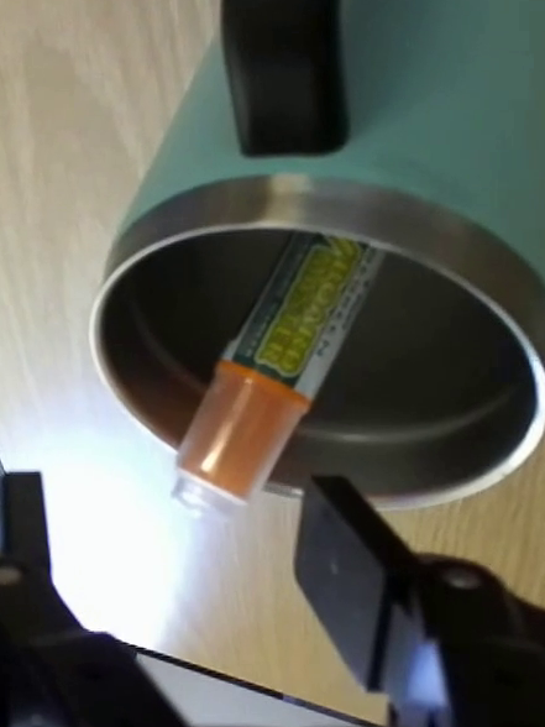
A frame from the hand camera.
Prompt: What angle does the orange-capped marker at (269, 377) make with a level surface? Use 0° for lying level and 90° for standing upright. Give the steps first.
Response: Ends: lower (197, 510); upper (346, 237)
Axis, upper to lower (right, down, forward): (-0.46, 0.89, -0.01)
Up: (-0.23, 0.76, -0.60)
Result: 52 degrees

